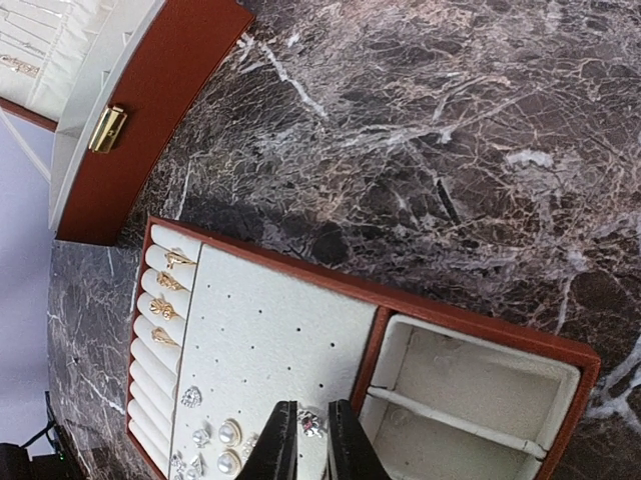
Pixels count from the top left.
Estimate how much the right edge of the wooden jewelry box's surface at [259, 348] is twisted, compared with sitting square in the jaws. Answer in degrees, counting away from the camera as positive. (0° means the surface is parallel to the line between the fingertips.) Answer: -37
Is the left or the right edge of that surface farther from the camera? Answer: The left edge
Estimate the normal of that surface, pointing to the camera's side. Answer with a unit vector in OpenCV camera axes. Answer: (-0.58, -0.14, -0.80)
